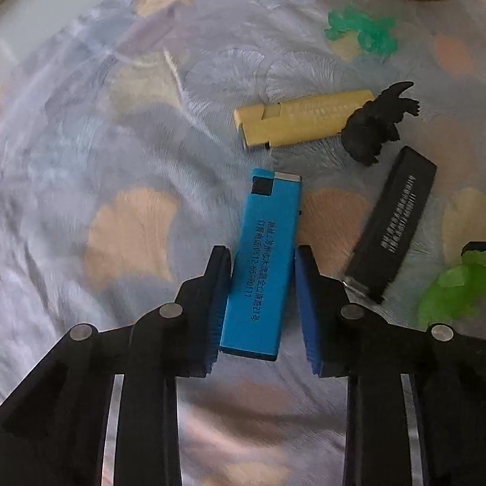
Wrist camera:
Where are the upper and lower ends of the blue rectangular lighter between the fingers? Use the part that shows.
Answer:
[275, 171] and [250, 357]
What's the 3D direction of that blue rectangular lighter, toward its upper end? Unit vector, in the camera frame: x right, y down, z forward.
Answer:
(0.15, -0.96, 0.24)
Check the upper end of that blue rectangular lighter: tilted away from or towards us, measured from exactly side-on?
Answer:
away
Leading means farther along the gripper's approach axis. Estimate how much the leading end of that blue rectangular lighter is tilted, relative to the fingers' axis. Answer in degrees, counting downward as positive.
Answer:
-48
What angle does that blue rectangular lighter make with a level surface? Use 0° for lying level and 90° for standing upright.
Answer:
5 deg
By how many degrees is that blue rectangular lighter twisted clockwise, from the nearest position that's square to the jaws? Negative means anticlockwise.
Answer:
10
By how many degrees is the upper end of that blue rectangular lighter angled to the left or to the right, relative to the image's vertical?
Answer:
right by 8 deg
